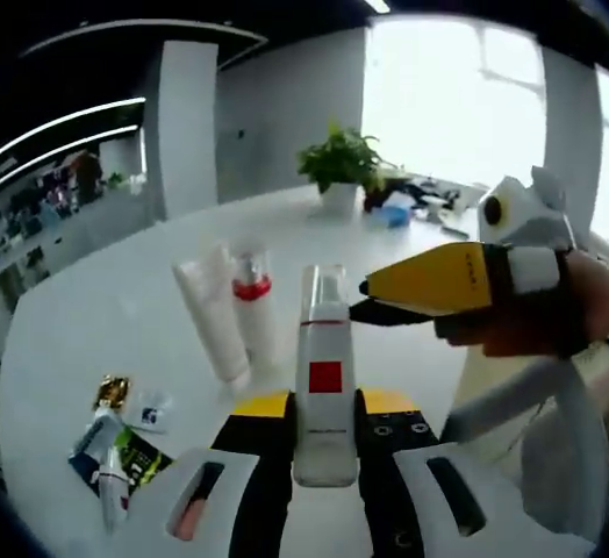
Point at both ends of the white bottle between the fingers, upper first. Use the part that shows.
(325, 266) and (325, 486)
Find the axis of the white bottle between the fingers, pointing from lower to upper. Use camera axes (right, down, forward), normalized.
[0.04, -0.79, 0.61]
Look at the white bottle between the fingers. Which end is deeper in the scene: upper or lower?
Upper
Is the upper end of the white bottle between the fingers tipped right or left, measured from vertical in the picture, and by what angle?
0°
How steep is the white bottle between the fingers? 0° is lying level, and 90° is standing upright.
22°
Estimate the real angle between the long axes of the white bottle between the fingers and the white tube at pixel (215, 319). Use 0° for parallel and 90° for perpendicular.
65°
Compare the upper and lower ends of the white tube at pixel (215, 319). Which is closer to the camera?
Upper
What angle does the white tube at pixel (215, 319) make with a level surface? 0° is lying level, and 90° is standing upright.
86°
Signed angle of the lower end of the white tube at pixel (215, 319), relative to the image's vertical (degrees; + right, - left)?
17
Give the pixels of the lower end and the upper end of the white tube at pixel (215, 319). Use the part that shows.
(238, 384) and (198, 251)
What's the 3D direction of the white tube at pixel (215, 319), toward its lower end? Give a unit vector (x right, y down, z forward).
[0.05, 0.89, 0.46]
